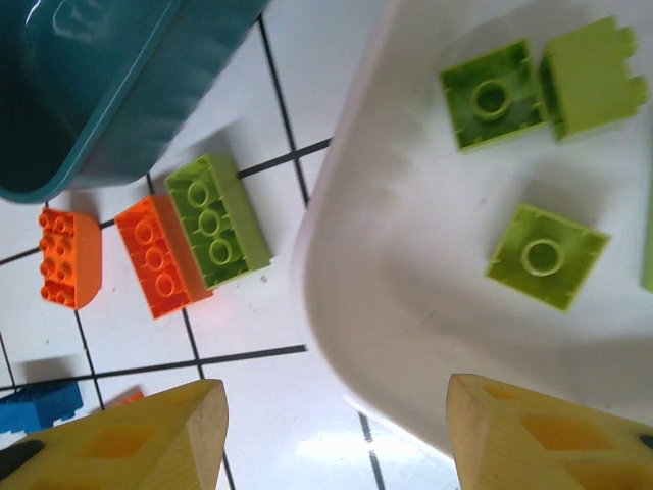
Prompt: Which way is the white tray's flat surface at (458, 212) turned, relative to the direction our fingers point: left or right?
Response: Left

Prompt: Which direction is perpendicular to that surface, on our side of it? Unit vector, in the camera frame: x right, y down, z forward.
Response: x=-0.37, y=0.11, z=-0.92

